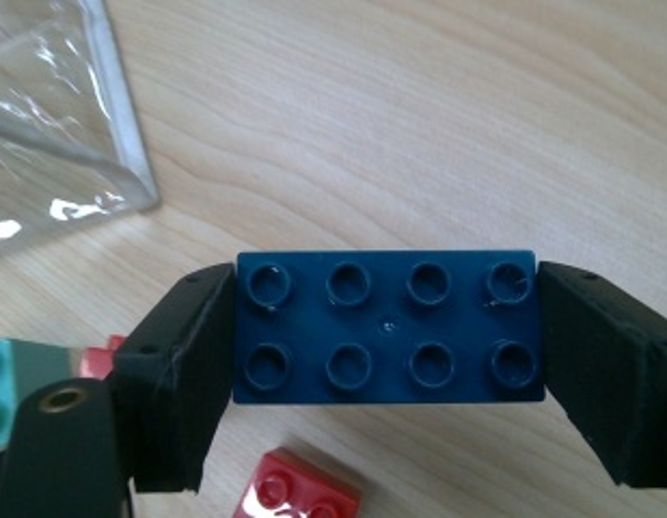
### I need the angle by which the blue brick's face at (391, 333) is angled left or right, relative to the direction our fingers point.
3 deg left.

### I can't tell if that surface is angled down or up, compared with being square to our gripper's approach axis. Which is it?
Up.

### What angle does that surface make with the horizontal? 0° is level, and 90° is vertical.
7 deg.

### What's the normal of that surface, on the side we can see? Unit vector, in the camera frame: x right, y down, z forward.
x=-0.06, y=-0.18, z=-0.98

